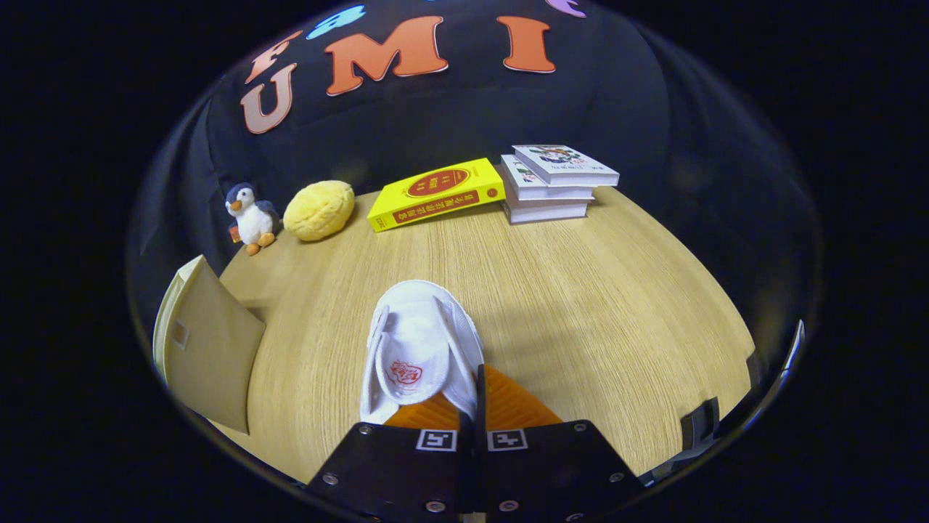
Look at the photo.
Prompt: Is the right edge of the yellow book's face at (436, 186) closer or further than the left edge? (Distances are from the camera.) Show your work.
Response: Normal (right, down, forward): (-0.25, -0.67, -0.70)
Result: closer

